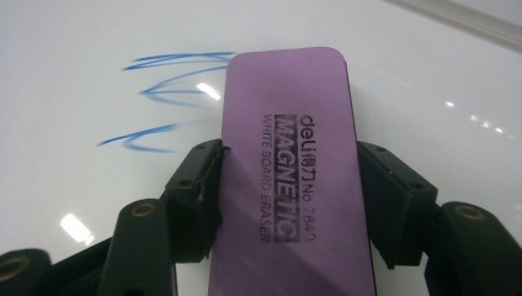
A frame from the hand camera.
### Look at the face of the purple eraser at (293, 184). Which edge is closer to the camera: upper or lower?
lower

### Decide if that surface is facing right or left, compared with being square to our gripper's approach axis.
left

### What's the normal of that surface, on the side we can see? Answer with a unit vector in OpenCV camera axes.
[-0.12, -0.31, -0.94]

